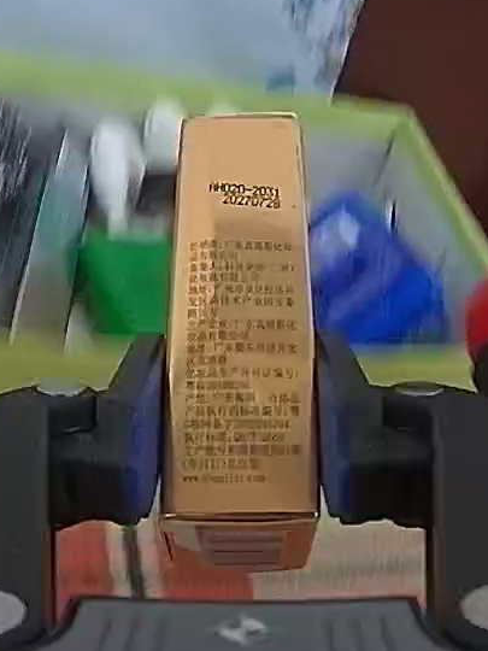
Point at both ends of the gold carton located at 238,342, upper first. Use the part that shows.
244,113 and 232,569
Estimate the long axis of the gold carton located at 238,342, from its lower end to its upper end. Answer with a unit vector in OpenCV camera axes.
[0.02, -0.86, 0.51]
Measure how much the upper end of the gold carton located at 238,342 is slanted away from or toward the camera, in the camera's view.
32° away
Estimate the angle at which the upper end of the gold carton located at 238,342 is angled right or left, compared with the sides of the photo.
2° right
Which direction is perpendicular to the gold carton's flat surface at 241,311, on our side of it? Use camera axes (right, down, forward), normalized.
[-0.06, -0.52, -0.85]
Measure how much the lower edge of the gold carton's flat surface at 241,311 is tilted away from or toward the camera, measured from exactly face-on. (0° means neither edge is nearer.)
32° toward
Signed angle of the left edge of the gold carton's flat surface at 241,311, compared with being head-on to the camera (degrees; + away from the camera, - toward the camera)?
4
